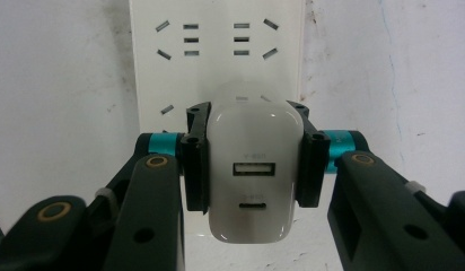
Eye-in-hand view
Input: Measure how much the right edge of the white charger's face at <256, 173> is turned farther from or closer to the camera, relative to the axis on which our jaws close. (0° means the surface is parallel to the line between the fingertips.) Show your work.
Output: Normal (right, down, forward): [0.01, 0.31, -0.95]
Line between the fingertips: [1.00, 0.01, 0.04]
Result: 1° closer to the camera
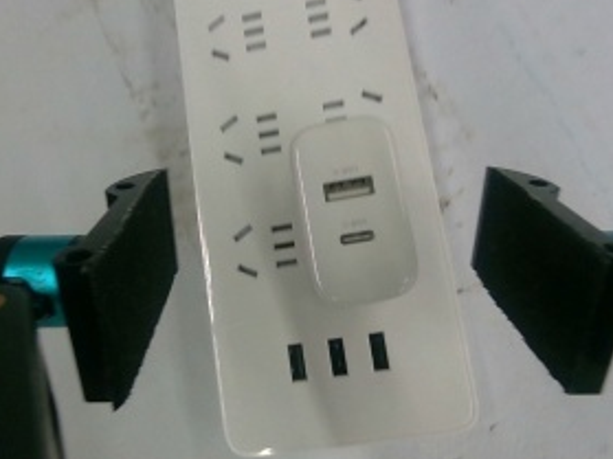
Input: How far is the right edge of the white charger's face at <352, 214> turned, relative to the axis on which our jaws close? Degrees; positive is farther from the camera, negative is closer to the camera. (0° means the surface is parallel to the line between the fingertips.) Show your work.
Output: Normal (right, down, forward): [-0.10, -0.14, -0.98]
Line between the fingertips: [1.00, 0.01, 0.05]
Result: -9
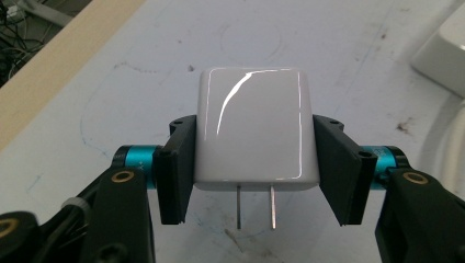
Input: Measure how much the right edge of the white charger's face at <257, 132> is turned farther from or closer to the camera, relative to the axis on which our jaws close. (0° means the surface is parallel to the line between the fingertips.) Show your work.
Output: Normal (right, down, forward): [-0.07, -0.33, -0.94]
Line between the fingertips: [1.00, 0.00, 0.00]
Result: 4° closer to the camera
